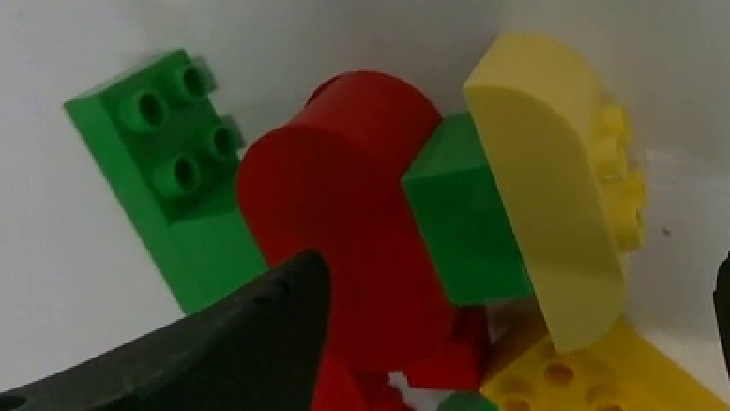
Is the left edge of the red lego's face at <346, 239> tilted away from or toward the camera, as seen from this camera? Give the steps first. Normal (right, down, forward): x=-0.35, y=0.53, z=-0.77
Result: Away from the camera.
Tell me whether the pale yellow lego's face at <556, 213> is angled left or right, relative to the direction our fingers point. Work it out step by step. Normal (right, down, forward): x=-0.35, y=0.53, z=-0.77
Fingers: x=0.13, y=-0.79, z=0.60
Result: Left.
